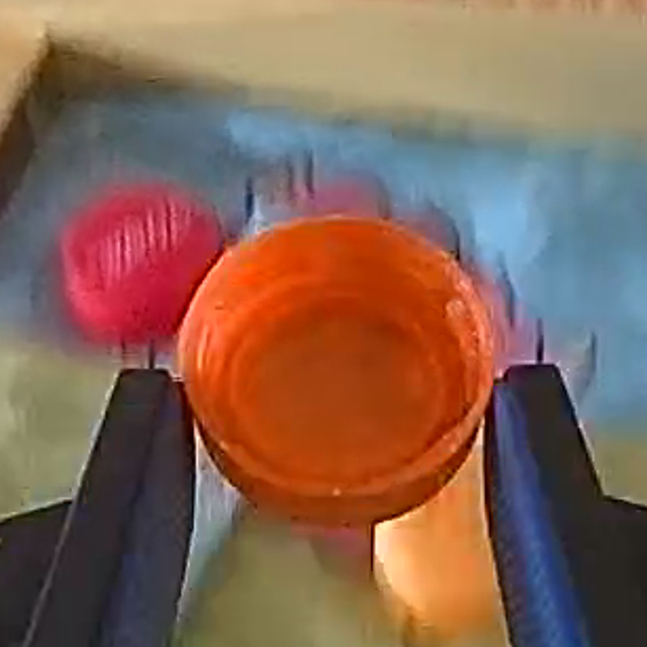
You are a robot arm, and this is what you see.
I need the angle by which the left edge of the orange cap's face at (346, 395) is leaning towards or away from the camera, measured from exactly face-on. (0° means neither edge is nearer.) 2 degrees away.
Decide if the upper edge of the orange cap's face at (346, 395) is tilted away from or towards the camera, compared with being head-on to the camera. Away.
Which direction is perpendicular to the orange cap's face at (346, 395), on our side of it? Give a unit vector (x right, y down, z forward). [-0.05, -0.33, -0.94]
